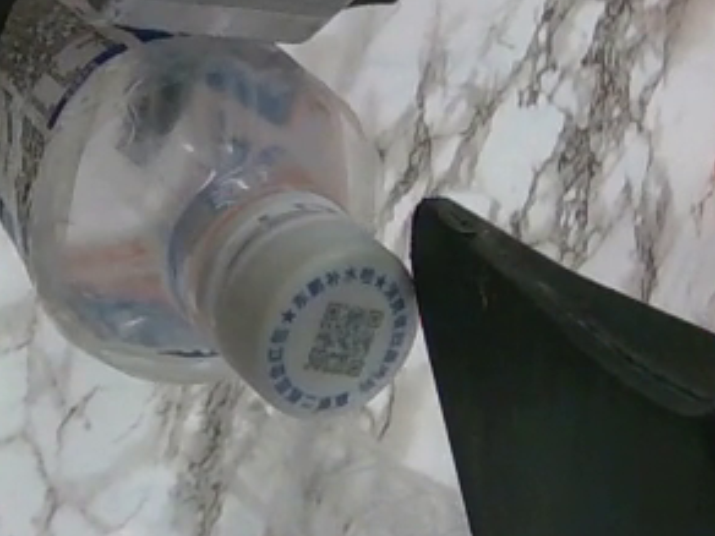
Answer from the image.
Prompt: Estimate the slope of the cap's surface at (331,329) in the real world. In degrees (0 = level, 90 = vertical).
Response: 11 degrees

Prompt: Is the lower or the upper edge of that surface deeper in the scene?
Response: Lower

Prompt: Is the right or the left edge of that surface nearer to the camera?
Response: Left

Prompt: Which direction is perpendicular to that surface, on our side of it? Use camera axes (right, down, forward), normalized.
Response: [0.50, 0.42, -0.76]

